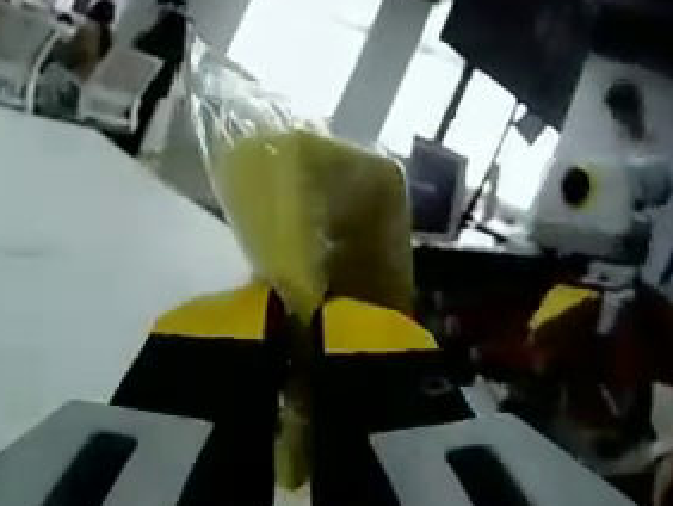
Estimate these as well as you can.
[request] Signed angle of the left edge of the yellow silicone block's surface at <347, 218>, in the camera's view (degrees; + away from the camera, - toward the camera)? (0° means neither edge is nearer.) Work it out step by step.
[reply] Normal (right, down, forward): x=0.77, y=0.05, z=-0.64
Result: -51
